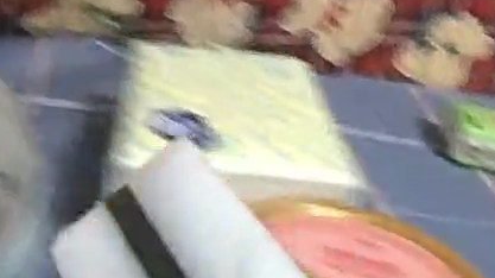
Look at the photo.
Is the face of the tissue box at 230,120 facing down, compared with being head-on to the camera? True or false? false
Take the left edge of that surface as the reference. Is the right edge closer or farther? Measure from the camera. farther
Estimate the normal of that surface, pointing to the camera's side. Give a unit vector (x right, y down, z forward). x=0.16, y=-0.87, z=-0.46
